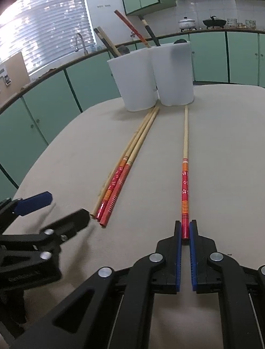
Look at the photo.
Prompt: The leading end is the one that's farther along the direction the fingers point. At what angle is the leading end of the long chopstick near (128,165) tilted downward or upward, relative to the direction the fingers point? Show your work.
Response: Ends: upper (159,107); lower (102,227)
Axis, lower to upper (right, down, forward): x=0.32, y=-0.73, z=0.60
Fingers: x=0.30, y=-0.21, z=0.93
Result: Upward by 36 degrees

